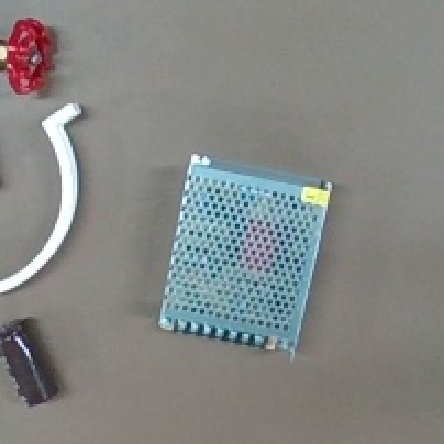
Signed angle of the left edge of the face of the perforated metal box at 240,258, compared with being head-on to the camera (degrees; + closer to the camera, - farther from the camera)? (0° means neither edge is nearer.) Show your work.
Normal (right, down, forward): x=-0.06, y=0.16, z=-0.99
Result: -2

